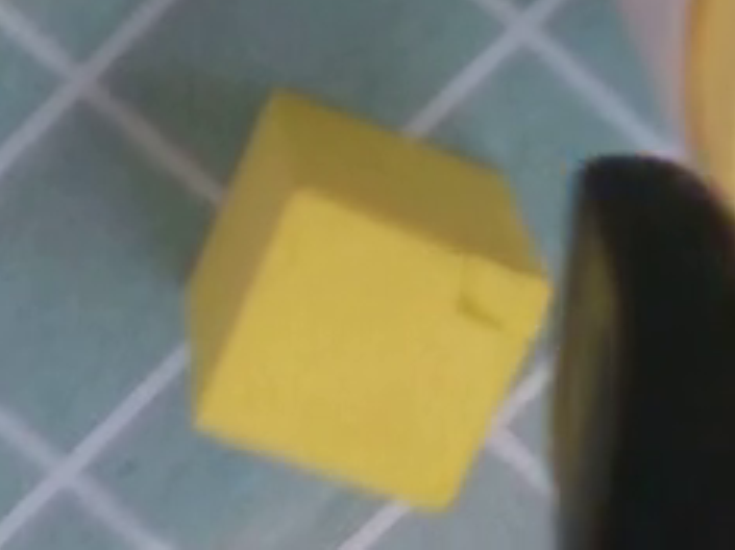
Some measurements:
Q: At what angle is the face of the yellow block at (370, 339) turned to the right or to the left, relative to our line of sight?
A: To the right by 7 deg
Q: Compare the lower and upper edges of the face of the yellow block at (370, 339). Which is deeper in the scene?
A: The lower edge
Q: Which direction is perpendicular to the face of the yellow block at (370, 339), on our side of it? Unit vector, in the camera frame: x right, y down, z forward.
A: x=0.10, y=0.44, z=-0.89
